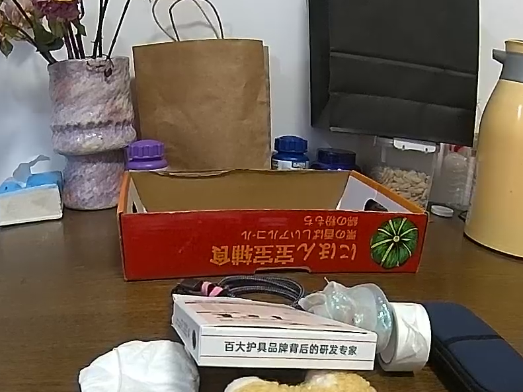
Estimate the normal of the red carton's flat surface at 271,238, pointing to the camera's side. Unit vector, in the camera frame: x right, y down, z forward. (0.22, 0.27, -0.94)
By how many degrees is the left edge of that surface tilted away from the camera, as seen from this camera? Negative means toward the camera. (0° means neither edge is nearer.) -14
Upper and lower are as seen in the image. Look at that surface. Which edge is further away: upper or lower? lower
